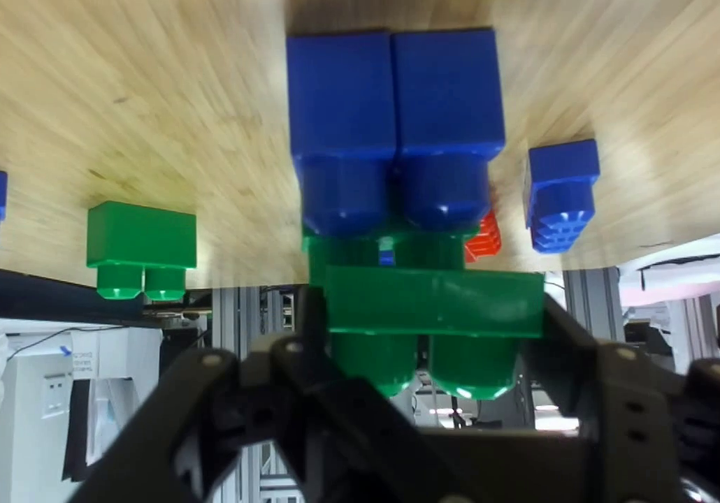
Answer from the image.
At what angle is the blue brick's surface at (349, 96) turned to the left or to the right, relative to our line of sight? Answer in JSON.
{"direction": "left", "degrees": 2}

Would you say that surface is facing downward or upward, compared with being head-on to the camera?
Up

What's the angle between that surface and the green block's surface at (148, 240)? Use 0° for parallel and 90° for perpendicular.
48 degrees

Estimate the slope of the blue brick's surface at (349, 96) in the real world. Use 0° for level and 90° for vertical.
88 degrees

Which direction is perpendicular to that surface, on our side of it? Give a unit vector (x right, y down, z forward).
[-0.01, -0.13, -0.99]

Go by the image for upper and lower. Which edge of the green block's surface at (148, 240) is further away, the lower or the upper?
Upper

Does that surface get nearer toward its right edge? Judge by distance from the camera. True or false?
False

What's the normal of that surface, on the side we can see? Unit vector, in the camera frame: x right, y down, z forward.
[0.74, -0.11, -0.66]

